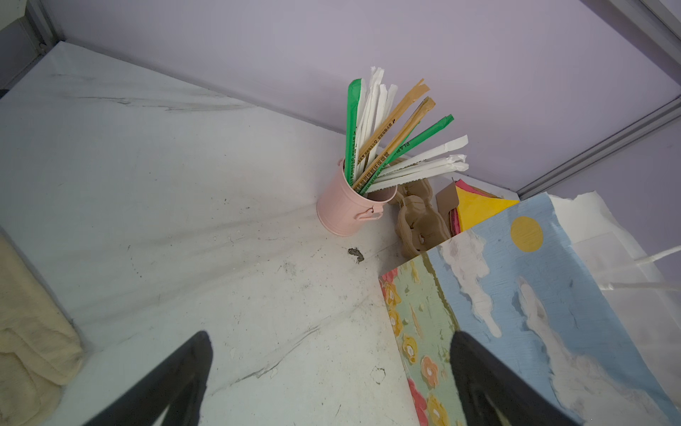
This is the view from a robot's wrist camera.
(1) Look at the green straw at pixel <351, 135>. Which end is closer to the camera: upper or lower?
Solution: The upper end
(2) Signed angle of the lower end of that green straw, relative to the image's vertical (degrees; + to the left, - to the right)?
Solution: 3
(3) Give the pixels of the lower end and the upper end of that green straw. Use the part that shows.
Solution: <348, 185> and <354, 78>
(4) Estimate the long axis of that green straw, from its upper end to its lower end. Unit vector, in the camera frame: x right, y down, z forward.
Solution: x=-0.02, y=0.67, z=0.74
